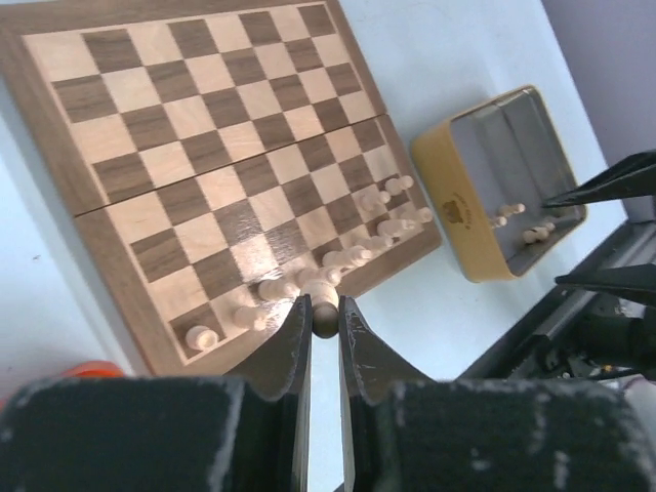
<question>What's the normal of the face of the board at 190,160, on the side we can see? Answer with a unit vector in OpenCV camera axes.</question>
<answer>x=0.46, y=-0.15, z=-0.87</answer>
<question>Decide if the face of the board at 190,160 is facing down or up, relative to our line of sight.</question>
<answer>Up.</answer>
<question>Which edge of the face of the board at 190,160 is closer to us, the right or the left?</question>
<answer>Left.</answer>
